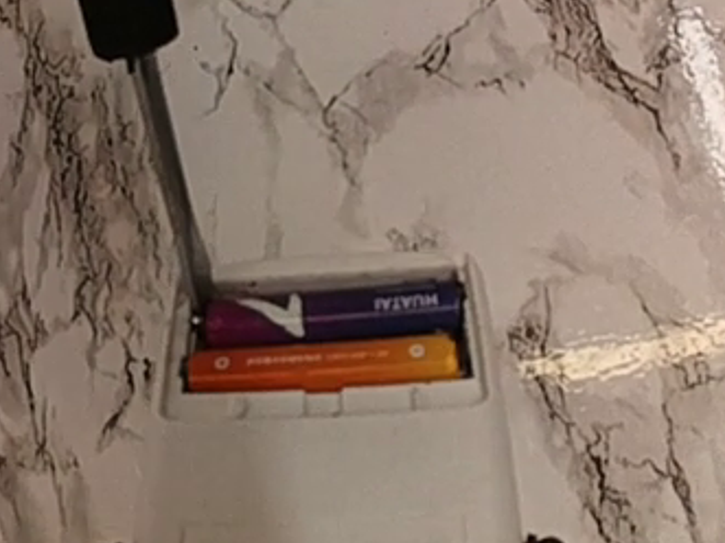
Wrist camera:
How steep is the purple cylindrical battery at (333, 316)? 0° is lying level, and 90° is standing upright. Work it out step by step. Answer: Ends: right (462, 306); left (203, 324)
Axis, left to right (right, down, forward): (1.00, -0.07, -0.04)
Up: (-0.23, -0.18, -0.96)
Result: 11 deg.
